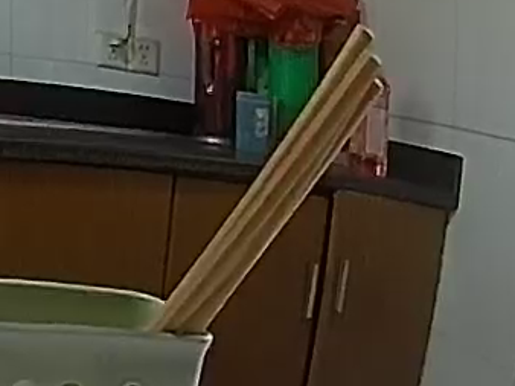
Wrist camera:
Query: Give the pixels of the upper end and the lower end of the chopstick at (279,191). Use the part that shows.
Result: (381,40) and (167,338)
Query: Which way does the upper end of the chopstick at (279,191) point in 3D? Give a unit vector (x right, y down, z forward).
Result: (0.61, -0.78, -0.14)
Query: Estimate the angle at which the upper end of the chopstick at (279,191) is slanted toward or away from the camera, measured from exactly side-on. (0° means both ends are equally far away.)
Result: toward by 7 deg
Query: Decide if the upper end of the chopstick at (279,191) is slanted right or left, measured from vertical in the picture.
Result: right
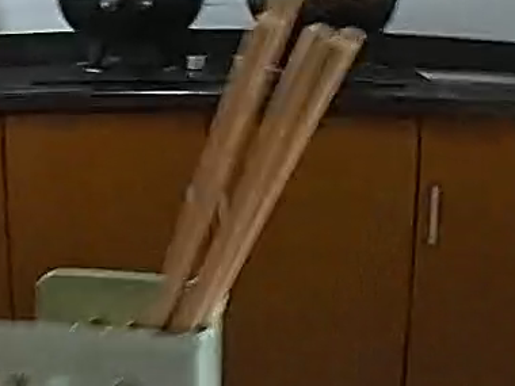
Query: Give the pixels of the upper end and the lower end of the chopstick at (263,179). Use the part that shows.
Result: (337,22) and (190,337)
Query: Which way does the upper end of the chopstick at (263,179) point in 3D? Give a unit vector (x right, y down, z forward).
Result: (0.36, -0.79, -0.50)
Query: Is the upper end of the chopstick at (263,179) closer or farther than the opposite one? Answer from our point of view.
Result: closer
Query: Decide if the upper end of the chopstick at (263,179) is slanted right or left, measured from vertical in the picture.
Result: right
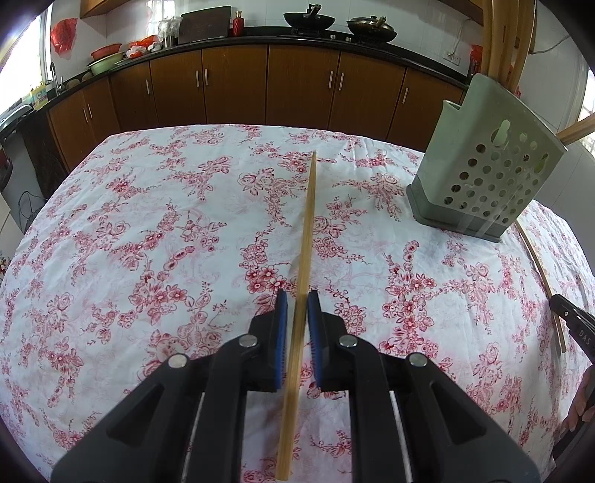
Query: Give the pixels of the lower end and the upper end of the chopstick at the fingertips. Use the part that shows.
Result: (281,480) and (314,151)
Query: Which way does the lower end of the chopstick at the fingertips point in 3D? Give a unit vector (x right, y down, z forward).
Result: (-0.09, 0.77, -0.63)
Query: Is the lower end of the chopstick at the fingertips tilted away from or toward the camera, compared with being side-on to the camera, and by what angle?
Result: toward by 36 deg
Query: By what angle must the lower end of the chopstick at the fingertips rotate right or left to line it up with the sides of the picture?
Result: turn it right by 6 deg
